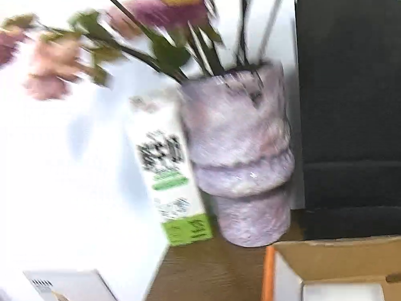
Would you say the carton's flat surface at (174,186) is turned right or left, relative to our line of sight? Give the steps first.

Normal (right, down, forward): x=-0.09, y=0.36, z=-0.93
Result: Left.

